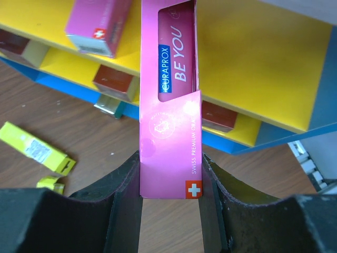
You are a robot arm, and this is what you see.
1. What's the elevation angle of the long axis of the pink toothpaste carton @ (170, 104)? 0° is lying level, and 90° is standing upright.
1°.
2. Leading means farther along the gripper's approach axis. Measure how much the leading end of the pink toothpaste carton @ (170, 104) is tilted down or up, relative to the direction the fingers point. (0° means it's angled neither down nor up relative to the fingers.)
29° up.
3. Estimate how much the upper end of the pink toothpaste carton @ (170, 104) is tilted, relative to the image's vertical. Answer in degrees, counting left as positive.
0
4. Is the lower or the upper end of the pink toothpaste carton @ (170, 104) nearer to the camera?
The lower end.
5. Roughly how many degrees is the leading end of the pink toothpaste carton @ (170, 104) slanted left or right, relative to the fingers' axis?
0°.
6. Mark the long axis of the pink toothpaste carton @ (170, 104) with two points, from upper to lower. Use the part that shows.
(171, 0) and (170, 198)
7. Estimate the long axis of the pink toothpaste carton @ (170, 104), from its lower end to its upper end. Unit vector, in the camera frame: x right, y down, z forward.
x=0.01, y=-0.98, z=0.20
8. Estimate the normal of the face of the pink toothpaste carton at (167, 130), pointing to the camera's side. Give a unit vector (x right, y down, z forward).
x=-0.05, y=-0.14, z=-0.99
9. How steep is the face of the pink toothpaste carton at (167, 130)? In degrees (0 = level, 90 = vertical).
5°.
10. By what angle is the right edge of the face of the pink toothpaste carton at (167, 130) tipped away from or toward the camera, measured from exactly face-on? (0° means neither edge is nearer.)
3° toward the camera.
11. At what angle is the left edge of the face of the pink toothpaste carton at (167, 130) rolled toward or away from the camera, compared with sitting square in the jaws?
1° away from the camera.
